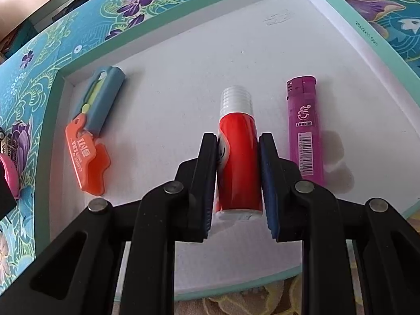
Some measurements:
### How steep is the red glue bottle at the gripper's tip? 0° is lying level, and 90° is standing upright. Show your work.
Ends: upper (x=235, y=85); lower (x=241, y=215)
Axis, lower to upper (right, down, forward): [0.03, -0.87, 0.49]
Up: [-0.33, -0.31, -0.89]
Result: 10°

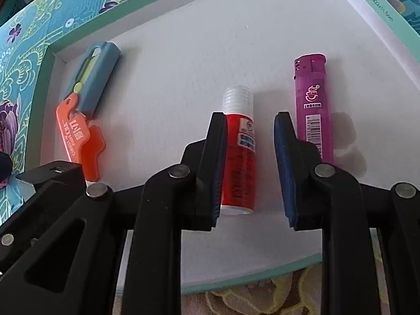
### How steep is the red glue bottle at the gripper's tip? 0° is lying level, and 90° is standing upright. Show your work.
Ends: upper (x=239, y=85); lower (x=240, y=215)
Axis, lower to upper (right, down, forward): [0.04, -0.97, 0.23]
Up: [-0.34, -0.25, -0.91]
Result: 1°

